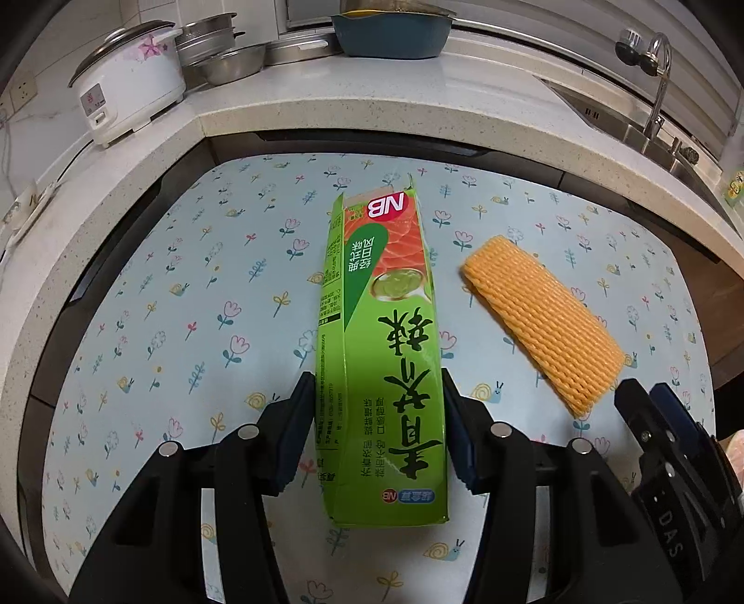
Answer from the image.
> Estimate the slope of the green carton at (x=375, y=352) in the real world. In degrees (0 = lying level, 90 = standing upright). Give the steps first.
Ends: lower (x=382, y=527); upper (x=369, y=175)
Axis, upper to lower (right, down, forward): [0.03, 0.87, -0.49]
Up: [-0.04, -0.55, -0.83]
Result: 4°
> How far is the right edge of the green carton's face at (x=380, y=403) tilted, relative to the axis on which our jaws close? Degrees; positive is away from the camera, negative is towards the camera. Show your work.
Normal (right, down, forward): [-0.40, -0.47, -0.79]
Line between the fingertips: [1.00, 0.01, 0.01]
Result: -24
